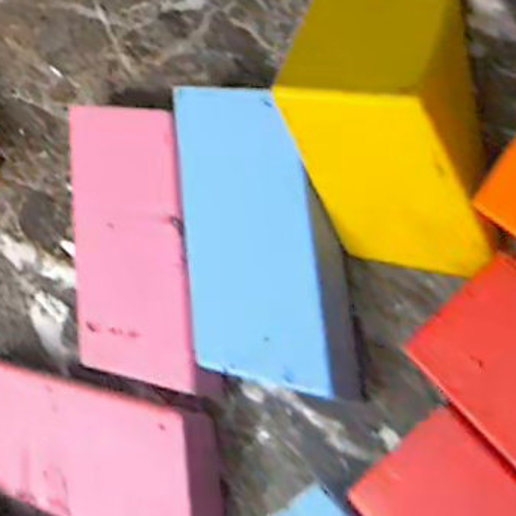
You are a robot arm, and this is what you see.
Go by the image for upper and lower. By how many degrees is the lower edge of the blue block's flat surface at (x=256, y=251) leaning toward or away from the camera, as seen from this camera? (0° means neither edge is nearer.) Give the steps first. Normal (right, down, forward): (-0.41, -0.05, -0.91)
Result: 3 degrees toward
